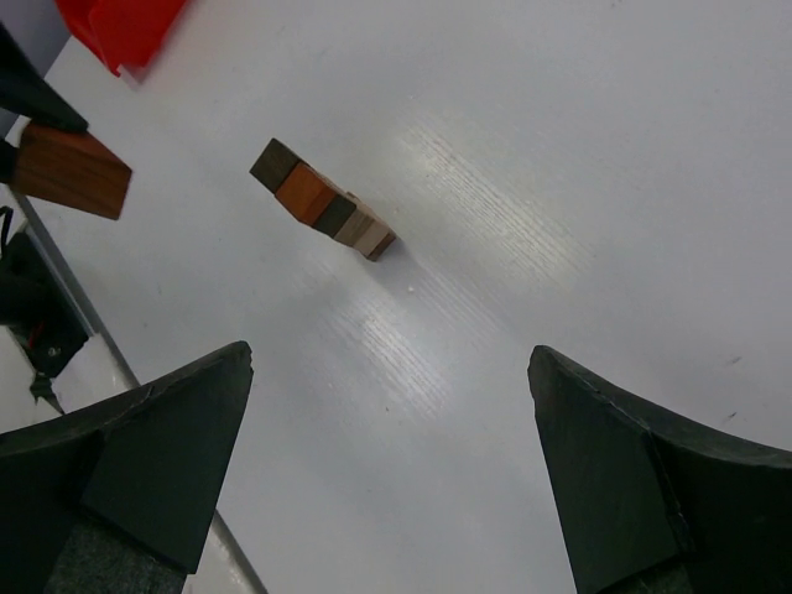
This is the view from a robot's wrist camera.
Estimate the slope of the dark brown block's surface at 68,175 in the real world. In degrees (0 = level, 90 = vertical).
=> 53 deg
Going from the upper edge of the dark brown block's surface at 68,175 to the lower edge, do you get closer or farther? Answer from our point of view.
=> Farther
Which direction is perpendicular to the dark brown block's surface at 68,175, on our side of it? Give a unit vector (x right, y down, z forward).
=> [0.30, 0.44, -0.84]
